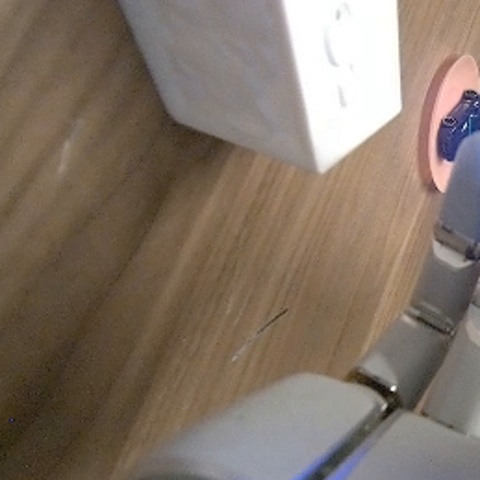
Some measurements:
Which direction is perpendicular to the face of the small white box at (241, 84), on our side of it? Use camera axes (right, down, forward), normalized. (-0.67, 0.56, -0.49)
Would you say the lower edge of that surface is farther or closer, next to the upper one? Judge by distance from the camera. Farther.
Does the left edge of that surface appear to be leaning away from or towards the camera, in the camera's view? Away from the camera.
